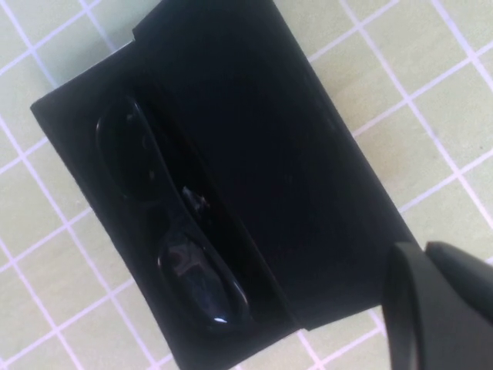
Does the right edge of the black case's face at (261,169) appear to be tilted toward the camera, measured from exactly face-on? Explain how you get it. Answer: Normal (right, down, forward): (-0.42, 0.18, -0.89)
Result: Yep
